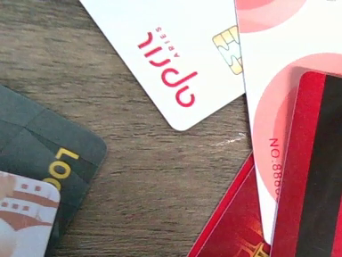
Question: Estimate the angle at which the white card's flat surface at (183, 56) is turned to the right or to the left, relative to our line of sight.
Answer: Right by 7 deg.

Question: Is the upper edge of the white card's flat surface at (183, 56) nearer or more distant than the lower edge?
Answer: More distant.

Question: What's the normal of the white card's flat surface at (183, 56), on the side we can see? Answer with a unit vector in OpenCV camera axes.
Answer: [0.07, -0.23, -0.97]

